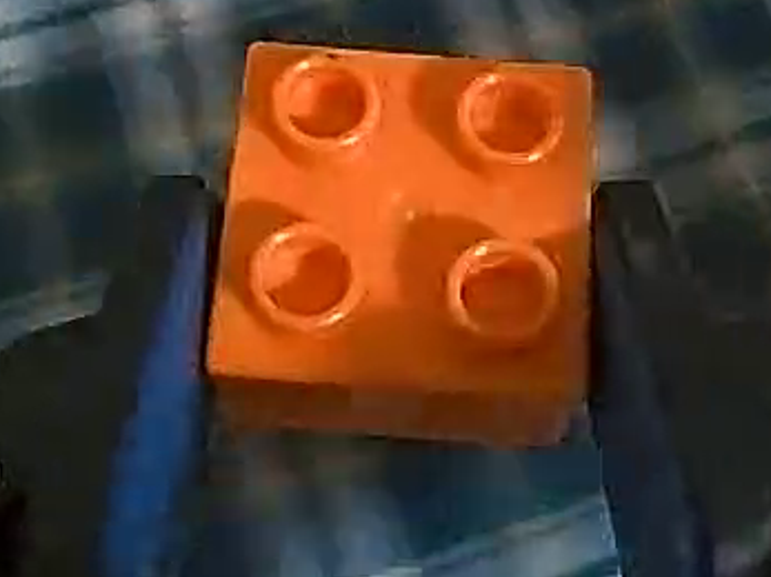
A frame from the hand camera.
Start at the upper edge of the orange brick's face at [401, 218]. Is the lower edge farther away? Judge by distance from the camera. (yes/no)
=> no
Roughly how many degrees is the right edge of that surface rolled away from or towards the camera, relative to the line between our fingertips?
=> 0 deg
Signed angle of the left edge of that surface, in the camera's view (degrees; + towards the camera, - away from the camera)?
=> 1
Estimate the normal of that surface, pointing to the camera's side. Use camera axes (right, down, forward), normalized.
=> x=0.01, y=-0.26, z=-0.96
